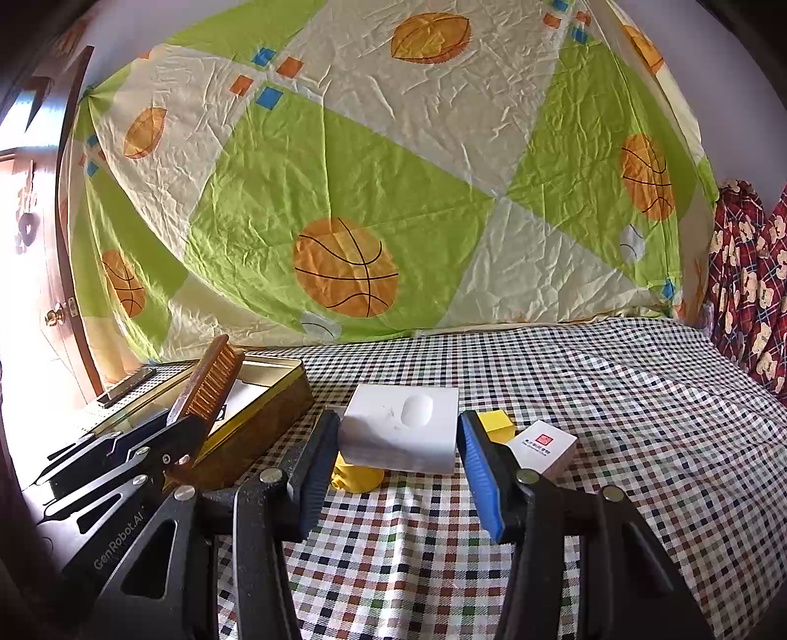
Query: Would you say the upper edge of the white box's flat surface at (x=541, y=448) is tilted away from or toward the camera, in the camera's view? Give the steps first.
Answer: Normal (right, down, forward): [-0.14, -0.95, -0.29]
Result: Away
